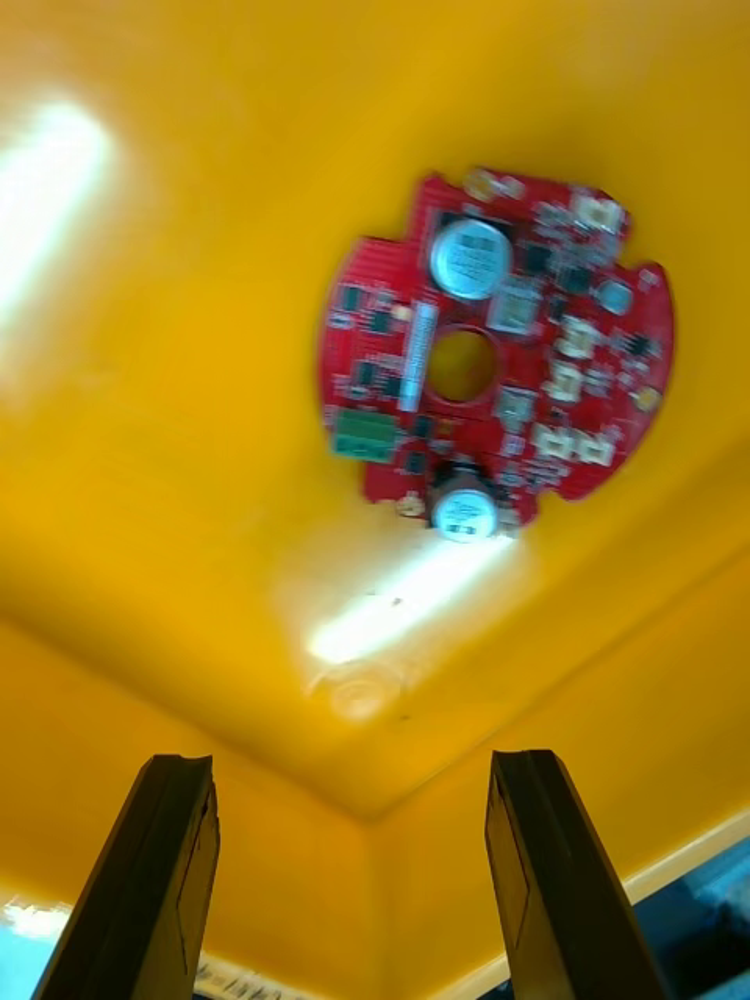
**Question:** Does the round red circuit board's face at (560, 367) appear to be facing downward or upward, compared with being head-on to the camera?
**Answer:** down

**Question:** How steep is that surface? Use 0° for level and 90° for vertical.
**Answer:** 9 degrees

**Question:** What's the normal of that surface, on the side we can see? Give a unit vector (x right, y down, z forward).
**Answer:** x=0.00, y=0.45, z=-0.89

